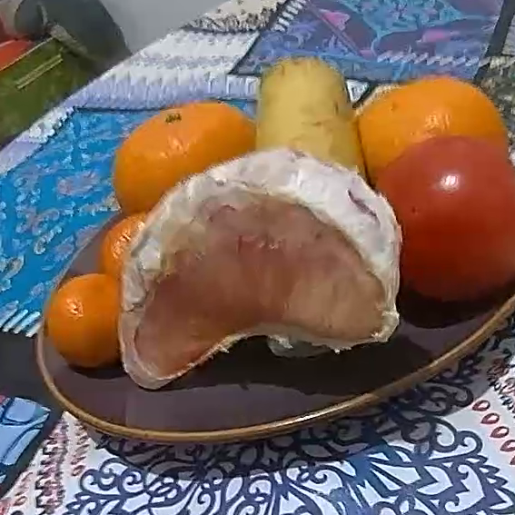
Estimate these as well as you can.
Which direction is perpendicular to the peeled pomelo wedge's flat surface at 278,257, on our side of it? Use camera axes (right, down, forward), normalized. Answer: [-0.65, 0.29, -0.70]
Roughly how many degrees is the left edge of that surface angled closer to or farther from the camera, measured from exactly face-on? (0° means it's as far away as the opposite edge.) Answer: 41 degrees farther from the camera
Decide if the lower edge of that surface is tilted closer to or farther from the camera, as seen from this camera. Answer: farther from the camera
